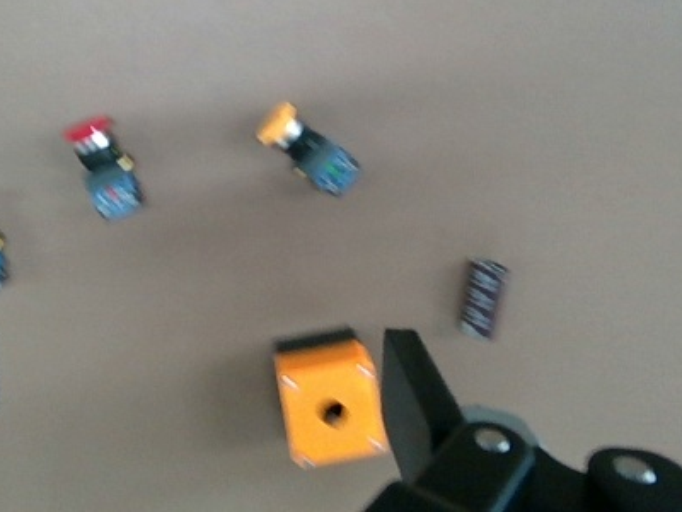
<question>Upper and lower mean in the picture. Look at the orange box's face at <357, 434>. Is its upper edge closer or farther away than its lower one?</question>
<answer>closer</answer>
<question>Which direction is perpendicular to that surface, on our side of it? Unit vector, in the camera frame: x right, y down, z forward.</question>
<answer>x=0.18, y=0.29, z=-0.94</answer>
